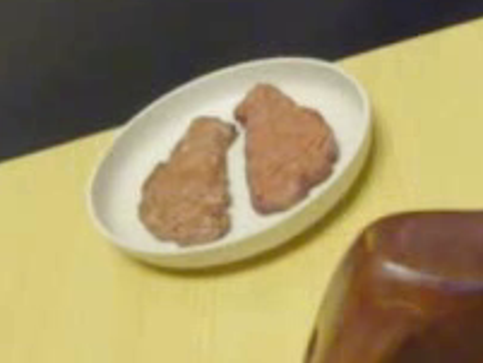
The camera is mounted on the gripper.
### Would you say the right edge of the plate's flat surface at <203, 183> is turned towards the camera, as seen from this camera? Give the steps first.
Normal (right, down, forward): x=-0.42, y=-0.68, z=-0.60
Result: yes

